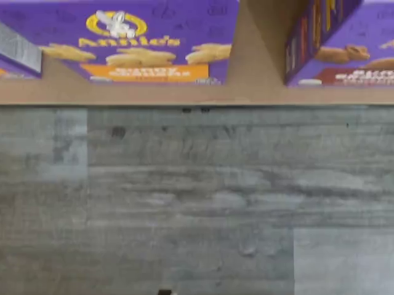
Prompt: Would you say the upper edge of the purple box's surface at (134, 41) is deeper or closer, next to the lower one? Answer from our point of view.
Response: Closer

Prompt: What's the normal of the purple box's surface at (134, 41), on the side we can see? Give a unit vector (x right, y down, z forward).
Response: [0.01, 1.00, -0.05]

